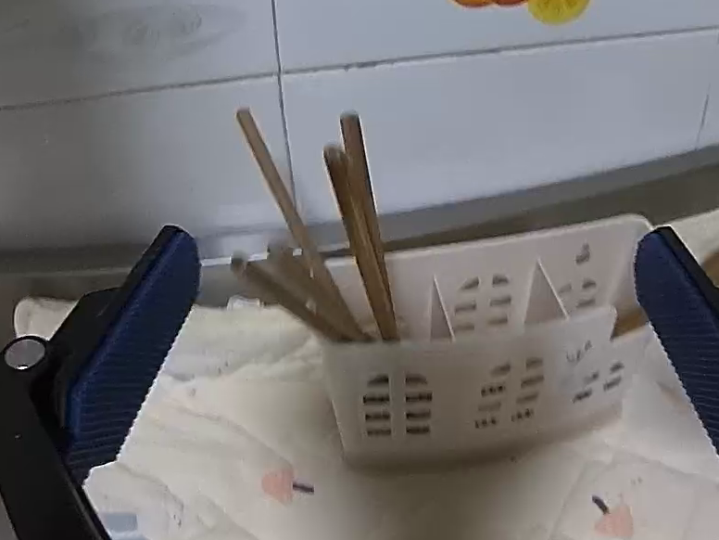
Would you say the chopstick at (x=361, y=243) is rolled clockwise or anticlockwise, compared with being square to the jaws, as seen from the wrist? Anticlockwise.
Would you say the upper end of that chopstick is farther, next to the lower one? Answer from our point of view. Nope.
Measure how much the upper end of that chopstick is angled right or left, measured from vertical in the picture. 17° left.
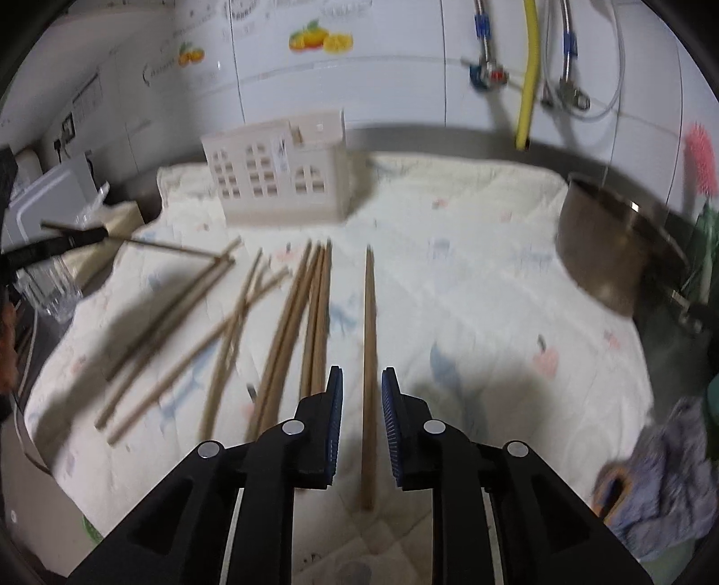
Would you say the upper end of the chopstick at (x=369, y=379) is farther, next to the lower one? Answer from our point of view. Yep.
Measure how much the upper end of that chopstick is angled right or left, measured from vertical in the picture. 0°.
